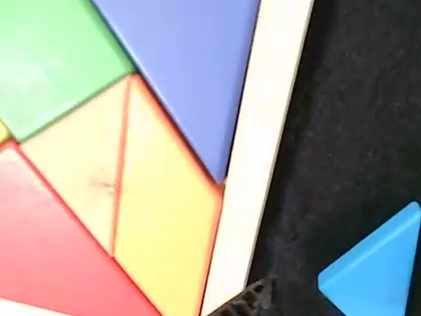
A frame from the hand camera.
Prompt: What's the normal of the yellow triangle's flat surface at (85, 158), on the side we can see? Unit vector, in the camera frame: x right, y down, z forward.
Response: (-0.25, 0.24, -0.94)

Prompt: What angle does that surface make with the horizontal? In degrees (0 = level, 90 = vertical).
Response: 2°

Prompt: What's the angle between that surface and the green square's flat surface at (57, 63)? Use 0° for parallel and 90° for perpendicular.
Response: 0°

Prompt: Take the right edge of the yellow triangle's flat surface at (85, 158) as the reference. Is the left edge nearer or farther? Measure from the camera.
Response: farther

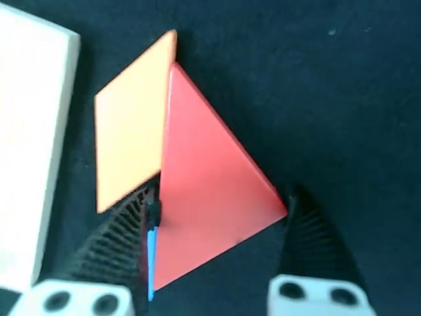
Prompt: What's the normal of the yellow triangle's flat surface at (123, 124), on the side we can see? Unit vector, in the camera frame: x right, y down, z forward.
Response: (-0.19, 0.37, -0.91)

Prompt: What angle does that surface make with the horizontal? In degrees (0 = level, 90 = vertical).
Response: 13°

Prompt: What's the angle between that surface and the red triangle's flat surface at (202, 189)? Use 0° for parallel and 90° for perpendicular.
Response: 9°

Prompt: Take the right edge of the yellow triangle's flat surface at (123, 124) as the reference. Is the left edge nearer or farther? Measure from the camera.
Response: farther

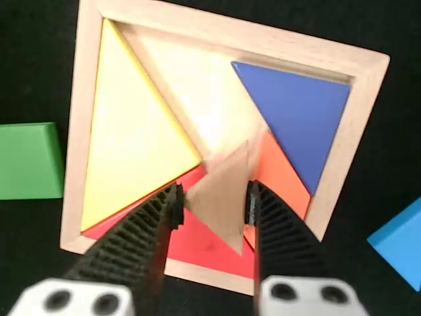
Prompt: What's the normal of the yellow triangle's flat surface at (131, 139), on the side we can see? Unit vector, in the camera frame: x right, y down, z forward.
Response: (-0.03, 0.28, -0.96)

